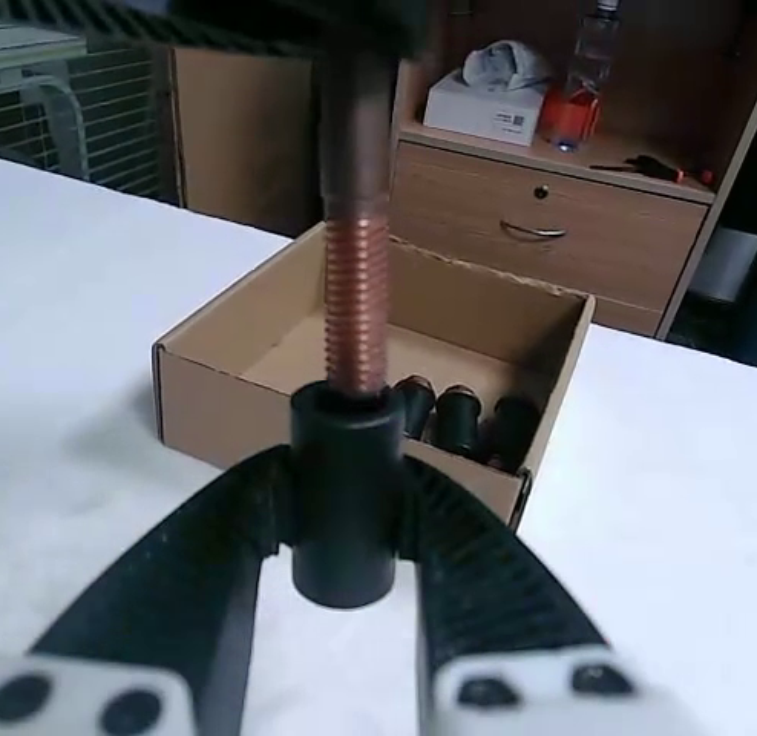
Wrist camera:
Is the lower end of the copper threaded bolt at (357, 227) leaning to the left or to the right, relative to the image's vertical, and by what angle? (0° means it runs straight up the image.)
1 degree right
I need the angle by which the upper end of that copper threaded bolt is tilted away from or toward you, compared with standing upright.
19 degrees away
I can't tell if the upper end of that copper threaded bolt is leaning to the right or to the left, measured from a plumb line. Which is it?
left
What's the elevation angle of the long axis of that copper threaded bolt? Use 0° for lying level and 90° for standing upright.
69 degrees
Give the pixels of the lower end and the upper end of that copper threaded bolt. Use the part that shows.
(359, 397) and (355, 37)
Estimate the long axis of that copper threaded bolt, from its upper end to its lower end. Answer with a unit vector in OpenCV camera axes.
x=0.00, y=0.97, z=0.25
